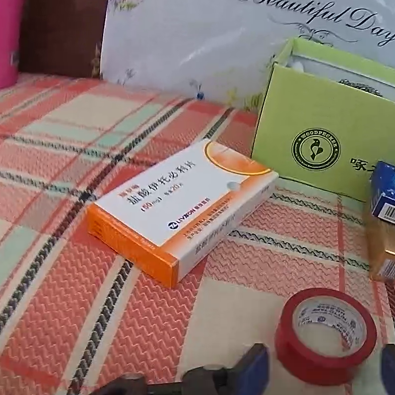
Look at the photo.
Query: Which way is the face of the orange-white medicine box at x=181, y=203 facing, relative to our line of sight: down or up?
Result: Up.
